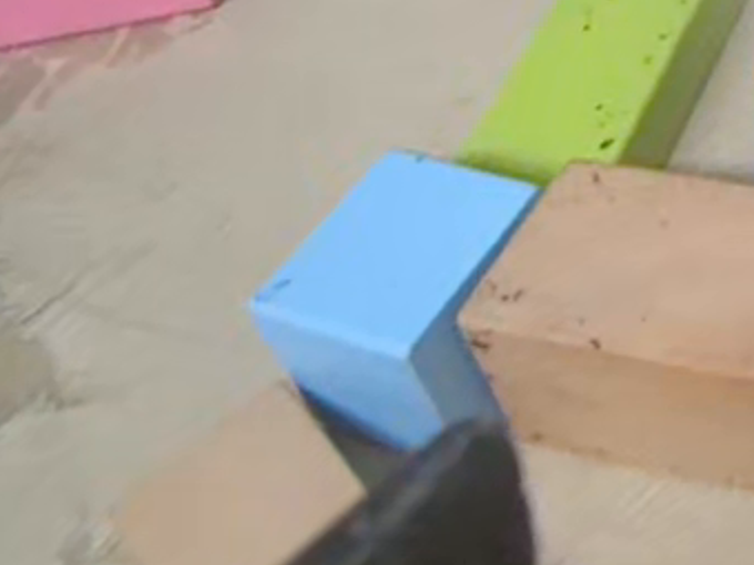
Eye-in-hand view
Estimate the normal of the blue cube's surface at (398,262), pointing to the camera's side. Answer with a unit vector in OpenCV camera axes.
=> [-0.38, -0.63, -0.68]
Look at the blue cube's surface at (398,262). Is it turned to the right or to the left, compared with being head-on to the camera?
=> left
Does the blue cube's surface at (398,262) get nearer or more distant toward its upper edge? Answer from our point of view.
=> more distant
